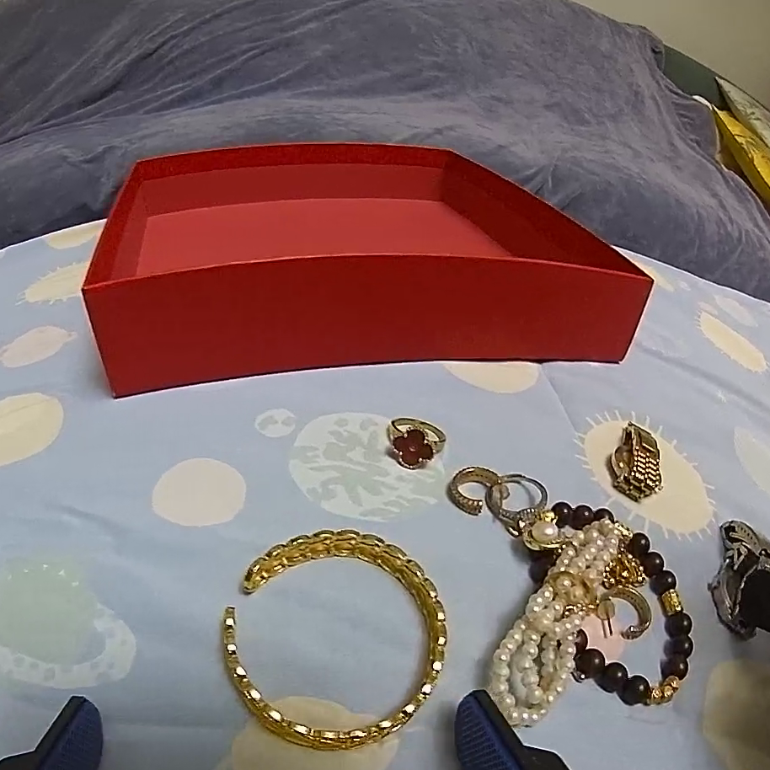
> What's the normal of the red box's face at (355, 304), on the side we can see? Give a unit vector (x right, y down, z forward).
[0.29, 0.59, -0.75]
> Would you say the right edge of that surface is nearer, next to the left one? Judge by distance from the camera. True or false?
False.
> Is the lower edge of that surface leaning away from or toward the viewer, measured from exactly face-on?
Away from the viewer.
